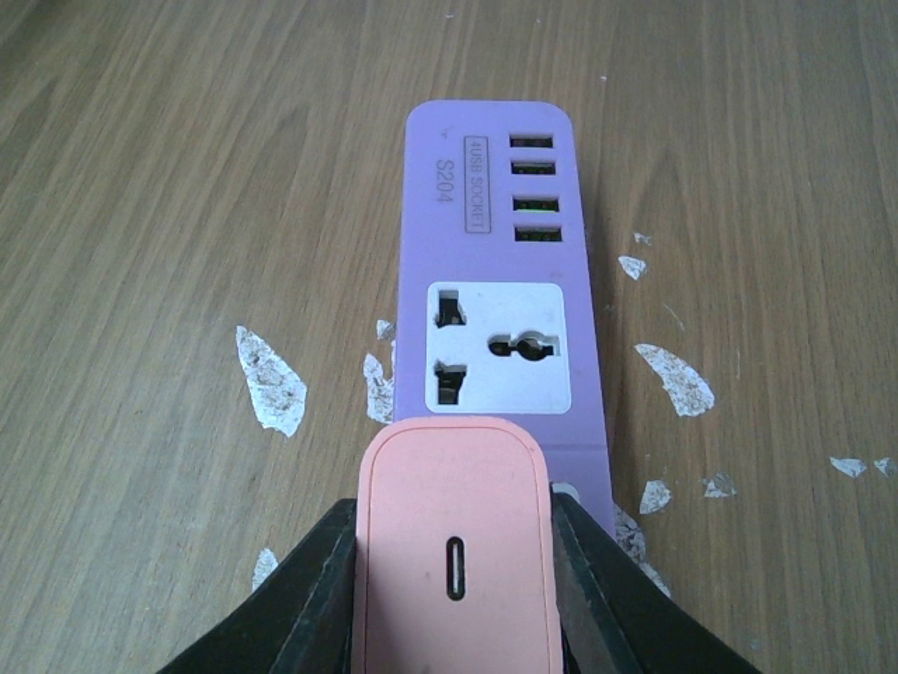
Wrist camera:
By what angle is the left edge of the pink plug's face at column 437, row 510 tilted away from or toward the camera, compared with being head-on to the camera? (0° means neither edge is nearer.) 0 degrees
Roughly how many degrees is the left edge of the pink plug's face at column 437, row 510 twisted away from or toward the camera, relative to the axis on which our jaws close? 1 degree toward
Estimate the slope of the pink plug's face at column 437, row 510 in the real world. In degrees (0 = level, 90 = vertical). 1 degree
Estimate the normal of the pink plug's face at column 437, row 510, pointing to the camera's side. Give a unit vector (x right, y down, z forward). (0.01, -0.39, -0.92)
